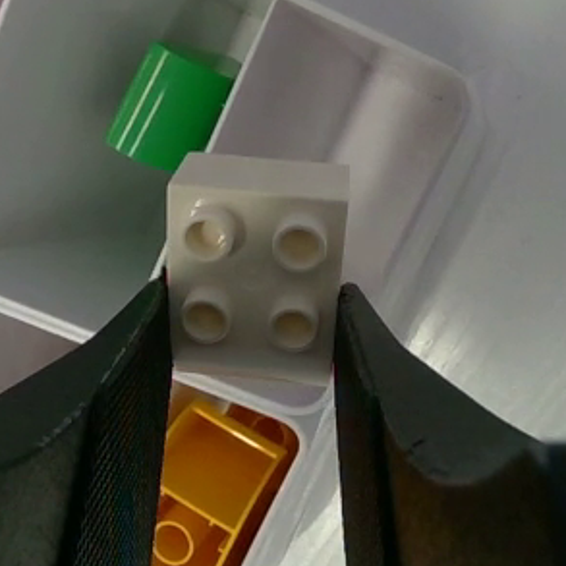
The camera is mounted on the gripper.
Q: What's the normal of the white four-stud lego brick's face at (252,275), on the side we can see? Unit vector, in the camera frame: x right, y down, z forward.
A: [-0.06, 0.40, -0.91]
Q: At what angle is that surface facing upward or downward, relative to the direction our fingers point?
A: Up by 33°
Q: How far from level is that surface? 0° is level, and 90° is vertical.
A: 23°
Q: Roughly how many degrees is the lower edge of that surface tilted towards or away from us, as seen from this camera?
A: Away by 23°
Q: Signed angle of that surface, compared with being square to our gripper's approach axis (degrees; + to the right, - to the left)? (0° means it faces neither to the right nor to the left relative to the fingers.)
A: -3
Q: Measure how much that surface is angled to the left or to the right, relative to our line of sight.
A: Left by 6°
